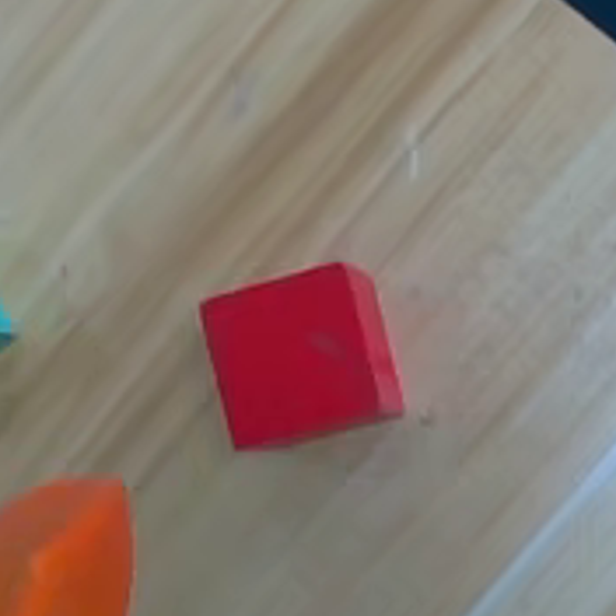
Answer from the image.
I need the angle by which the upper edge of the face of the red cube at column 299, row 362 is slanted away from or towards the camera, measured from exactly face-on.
3 deg away from the camera
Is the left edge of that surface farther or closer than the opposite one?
Farther
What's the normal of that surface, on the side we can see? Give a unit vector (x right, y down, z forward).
(-0.21, -0.09, -0.97)
